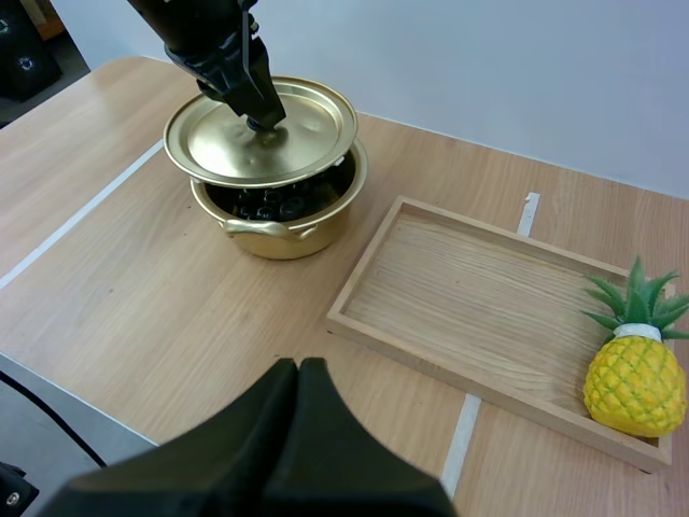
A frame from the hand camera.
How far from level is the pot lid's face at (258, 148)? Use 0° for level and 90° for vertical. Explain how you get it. Normal (right, down, forward): [0.02, -0.61, -0.79]
Up: [-0.03, -0.60, -0.80]
Result: 3°.
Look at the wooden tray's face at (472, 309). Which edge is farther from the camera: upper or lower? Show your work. Normal (right, down, forward): [-0.03, -0.60, -0.80]
Result: Upper.
